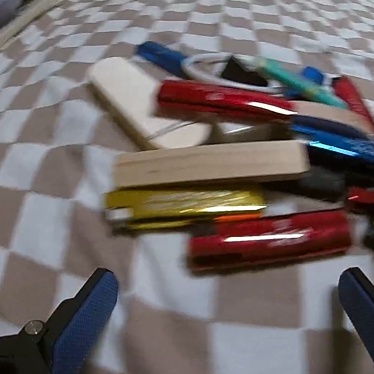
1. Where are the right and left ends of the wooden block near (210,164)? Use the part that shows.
(308,158) and (113,172)
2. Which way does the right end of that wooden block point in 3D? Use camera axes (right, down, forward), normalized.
(0.99, -0.07, -0.13)
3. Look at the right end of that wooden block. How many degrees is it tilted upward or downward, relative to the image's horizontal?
4° up
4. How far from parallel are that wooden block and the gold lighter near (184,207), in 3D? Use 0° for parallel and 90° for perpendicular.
3°
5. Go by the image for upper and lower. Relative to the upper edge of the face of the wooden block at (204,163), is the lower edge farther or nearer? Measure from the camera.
Nearer
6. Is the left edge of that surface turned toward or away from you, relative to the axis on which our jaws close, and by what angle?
2° away
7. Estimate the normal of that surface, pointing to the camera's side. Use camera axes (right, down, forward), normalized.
(-0.15, -0.33, -0.93)
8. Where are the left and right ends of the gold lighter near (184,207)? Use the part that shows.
(104,212) and (265,201)
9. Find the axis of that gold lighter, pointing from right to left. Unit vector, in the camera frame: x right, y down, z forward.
(-0.99, 0.07, 0.07)
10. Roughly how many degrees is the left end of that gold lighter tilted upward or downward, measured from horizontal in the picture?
4° down
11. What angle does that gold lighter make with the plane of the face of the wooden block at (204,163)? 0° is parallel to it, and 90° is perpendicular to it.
3°
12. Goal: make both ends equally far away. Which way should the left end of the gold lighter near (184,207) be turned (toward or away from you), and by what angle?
Turn it 5° toward me
